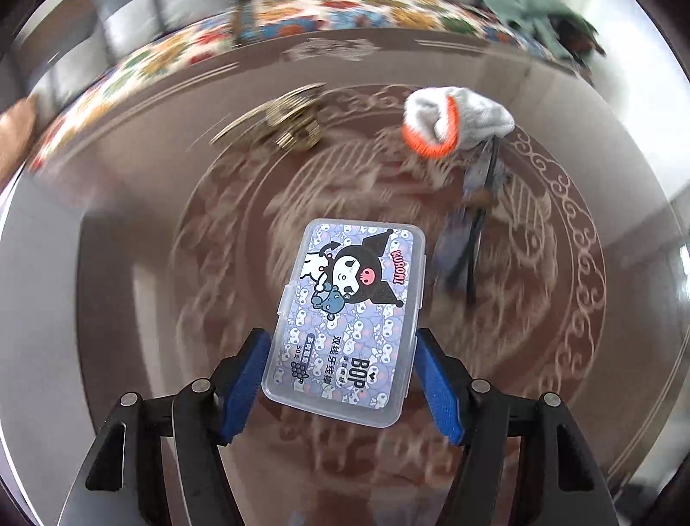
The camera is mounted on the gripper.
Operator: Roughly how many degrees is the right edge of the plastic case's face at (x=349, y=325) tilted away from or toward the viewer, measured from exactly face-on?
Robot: Toward the viewer by 9 degrees
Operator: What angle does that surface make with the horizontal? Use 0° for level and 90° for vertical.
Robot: 12 degrees
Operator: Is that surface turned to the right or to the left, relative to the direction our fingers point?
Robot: To the left
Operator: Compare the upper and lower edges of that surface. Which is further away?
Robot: The upper edge
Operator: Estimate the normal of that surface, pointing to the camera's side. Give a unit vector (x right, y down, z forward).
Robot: (-0.16, -0.44, -0.88)
